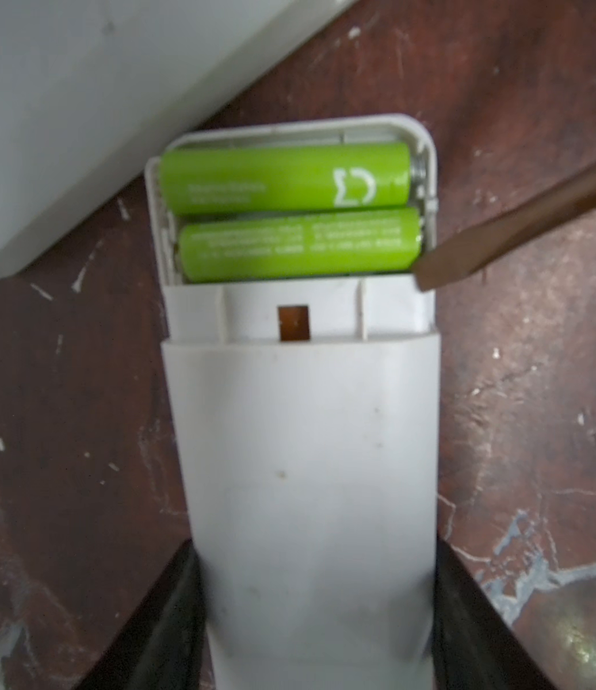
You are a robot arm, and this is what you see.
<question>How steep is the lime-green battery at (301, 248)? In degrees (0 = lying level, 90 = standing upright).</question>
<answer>3°.</answer>
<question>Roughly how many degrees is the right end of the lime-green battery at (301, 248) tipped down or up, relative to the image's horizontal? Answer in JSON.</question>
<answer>{"direction": "up", "degrees": 4}</answer>
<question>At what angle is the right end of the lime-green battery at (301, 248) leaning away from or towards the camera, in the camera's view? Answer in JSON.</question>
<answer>{"direction": "towards", "degrees": 6}</answer>
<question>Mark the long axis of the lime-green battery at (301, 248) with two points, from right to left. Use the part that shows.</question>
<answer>(421, 239) and (178, 256)</answer>
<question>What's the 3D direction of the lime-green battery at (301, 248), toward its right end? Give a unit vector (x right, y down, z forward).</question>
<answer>[0.99, -0.05, -0.13]</answer>
